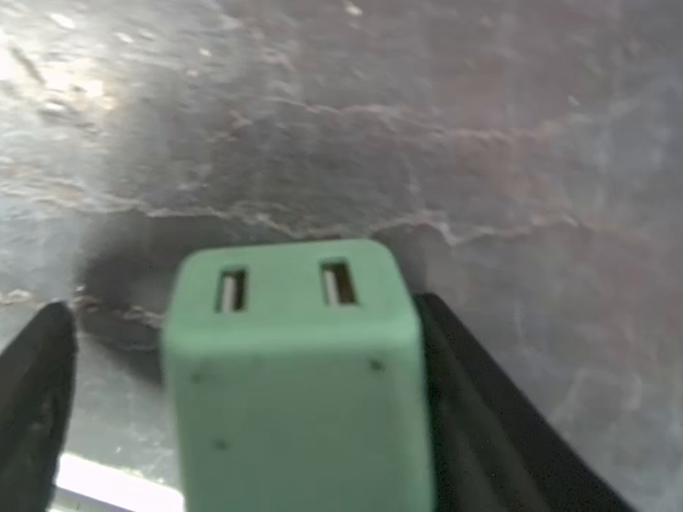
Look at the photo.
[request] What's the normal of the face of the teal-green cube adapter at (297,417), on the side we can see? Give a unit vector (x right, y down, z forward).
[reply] (0.16, 0.45, -0.88)
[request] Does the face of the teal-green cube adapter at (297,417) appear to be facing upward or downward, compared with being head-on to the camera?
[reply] Downward.
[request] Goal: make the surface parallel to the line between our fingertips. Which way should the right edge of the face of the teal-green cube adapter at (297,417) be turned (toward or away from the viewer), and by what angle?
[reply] Turn it away from the viewer by 2 degrees.
